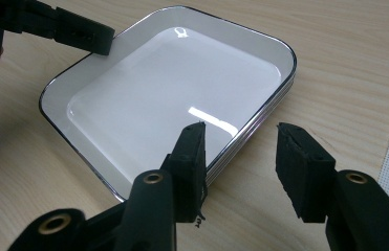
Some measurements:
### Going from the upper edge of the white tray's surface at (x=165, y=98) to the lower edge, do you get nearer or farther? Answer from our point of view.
Nearer.

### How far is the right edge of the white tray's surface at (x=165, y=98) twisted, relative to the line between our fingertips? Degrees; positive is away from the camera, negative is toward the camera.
-6

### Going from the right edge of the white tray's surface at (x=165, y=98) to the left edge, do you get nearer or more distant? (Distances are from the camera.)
More distant.

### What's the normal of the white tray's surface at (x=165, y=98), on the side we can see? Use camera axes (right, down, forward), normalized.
(-0.21, -0.49, -0.84)

